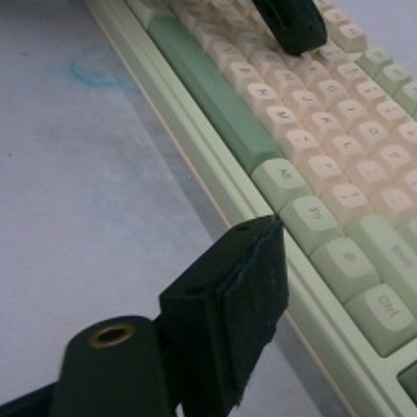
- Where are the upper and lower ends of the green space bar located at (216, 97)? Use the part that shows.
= (157, 17) and (266, 164)
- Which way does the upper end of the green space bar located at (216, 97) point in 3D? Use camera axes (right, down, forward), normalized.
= [-0.38, -0.68, 0.63]
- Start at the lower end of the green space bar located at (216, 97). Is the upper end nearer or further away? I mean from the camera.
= further away
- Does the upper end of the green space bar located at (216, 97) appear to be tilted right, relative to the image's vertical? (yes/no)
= no
